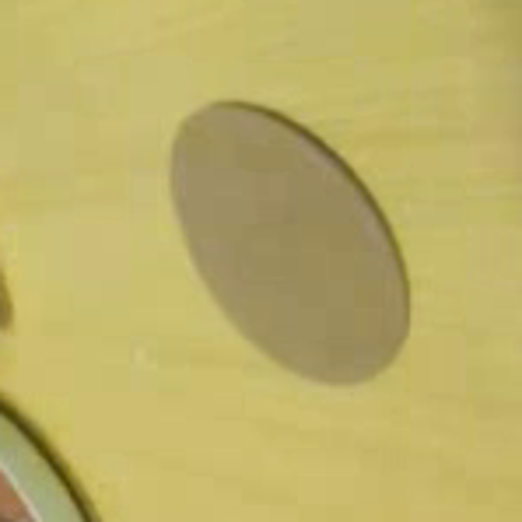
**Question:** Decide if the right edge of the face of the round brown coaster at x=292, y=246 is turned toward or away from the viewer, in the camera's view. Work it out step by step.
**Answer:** Normal (right, down, forward): (-0.74, 0.40, -0.54)
Result: toward

